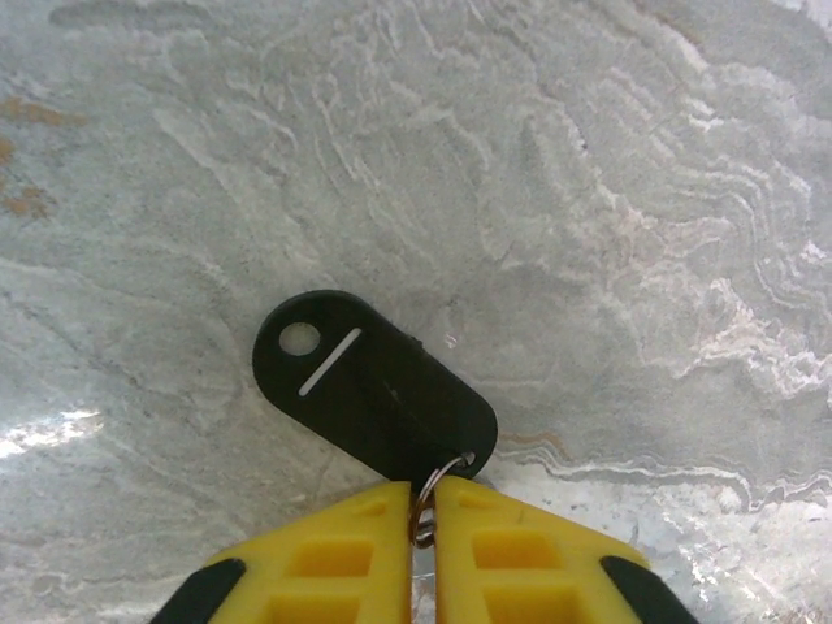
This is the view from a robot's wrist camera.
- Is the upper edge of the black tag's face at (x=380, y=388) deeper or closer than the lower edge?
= Closer
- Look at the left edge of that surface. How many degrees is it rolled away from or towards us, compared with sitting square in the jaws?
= Towards by 17 degrees
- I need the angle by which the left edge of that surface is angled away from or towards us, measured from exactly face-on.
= Towards by 15 degrees
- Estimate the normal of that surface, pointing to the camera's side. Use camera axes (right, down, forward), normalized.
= (0.29, 0.29, -0.91)
